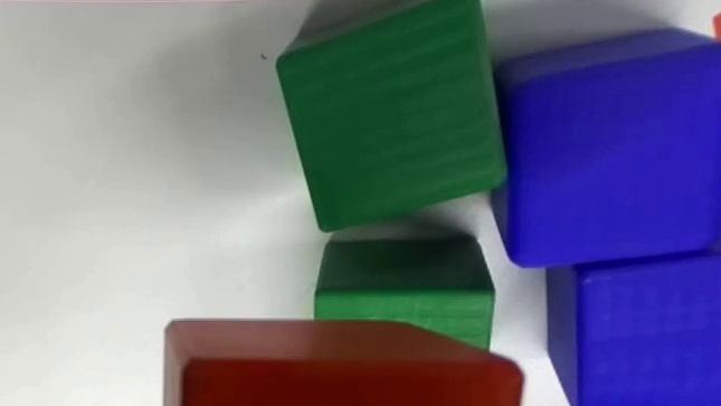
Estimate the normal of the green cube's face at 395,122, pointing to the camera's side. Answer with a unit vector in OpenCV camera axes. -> [-0.04, 0.27, -0.96]
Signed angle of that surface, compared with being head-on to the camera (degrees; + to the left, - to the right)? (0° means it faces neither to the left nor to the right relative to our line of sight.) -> 0
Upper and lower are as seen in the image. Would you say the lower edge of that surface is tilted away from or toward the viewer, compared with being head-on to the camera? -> Away.
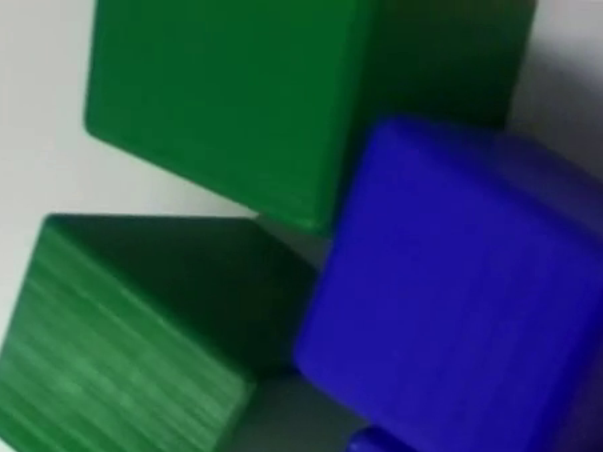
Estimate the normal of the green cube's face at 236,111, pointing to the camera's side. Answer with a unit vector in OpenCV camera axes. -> [-0.65, 0.04, -0.76]
